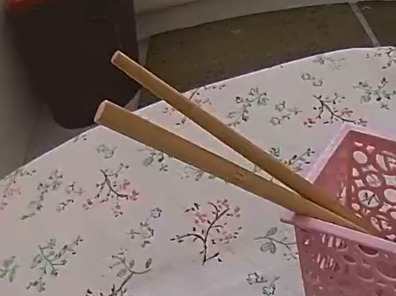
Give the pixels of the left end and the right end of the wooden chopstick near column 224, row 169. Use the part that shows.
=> column 97, row 110 and column 354, row 231
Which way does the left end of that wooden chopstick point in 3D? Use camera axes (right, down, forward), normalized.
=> (-0.82, -0.40, -0.42)
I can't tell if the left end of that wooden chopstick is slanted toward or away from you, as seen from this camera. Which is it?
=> toward me
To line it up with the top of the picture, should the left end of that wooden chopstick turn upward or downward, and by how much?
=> turn it downward by 25°
